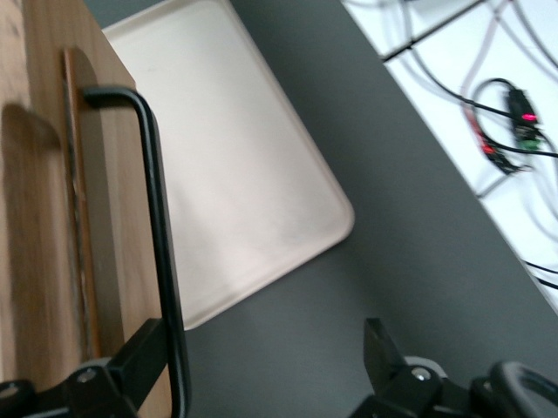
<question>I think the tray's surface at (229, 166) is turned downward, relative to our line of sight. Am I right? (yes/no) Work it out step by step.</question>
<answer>Normal (right, down, forward): (0.07, -0.12, -0.99)
Result: No.</answer>
